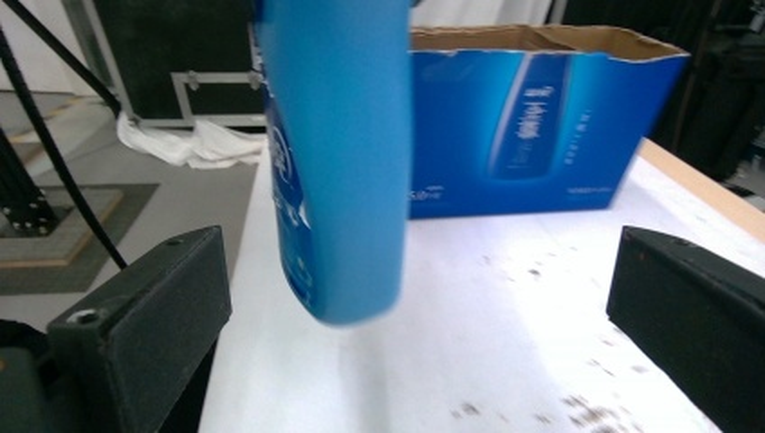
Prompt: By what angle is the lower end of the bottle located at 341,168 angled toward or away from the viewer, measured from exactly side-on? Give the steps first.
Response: Ends: lower 345,322; upper 337,0
Axis, upper to lower (right, down, forward): x=-0.02, y=0.90, z=0.43
Result: away by 22°

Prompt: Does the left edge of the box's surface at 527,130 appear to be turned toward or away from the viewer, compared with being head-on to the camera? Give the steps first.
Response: Normal (right, down, forward): x=0.11, y=0.60, z=-0.79
Result: toward

